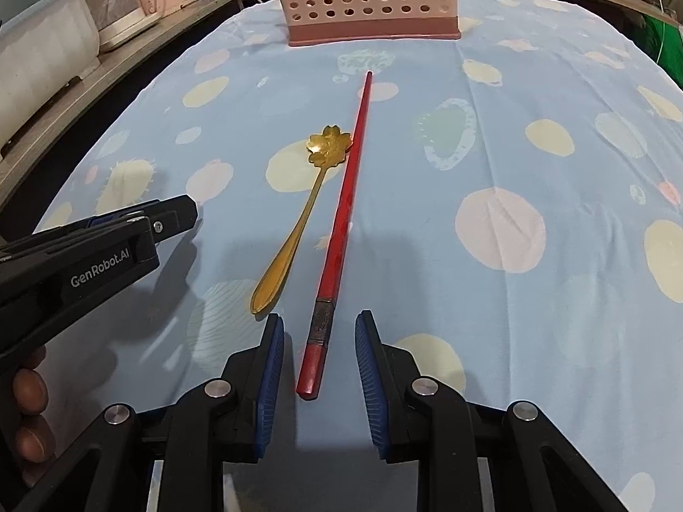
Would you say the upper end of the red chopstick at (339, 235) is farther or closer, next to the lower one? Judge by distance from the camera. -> farther
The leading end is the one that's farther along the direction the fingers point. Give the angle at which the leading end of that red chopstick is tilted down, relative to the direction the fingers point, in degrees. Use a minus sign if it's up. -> -40
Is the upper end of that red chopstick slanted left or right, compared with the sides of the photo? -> right
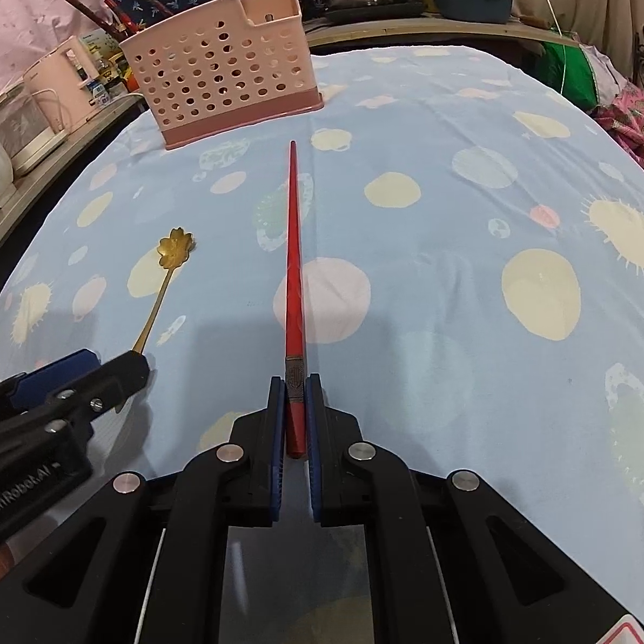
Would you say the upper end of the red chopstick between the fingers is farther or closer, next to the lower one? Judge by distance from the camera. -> farther
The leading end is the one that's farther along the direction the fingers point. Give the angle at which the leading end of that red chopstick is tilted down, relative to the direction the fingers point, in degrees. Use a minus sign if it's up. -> -36
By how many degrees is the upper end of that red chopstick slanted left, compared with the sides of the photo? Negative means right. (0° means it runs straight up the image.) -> 1
